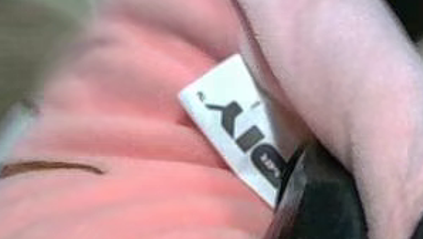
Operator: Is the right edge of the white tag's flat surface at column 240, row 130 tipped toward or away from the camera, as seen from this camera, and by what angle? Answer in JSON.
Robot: {"direction": "toward", "degrees": 18}
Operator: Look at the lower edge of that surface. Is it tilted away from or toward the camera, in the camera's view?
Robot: Toward
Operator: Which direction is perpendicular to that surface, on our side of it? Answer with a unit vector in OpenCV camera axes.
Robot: (-0.34, -0.30, -0.89)
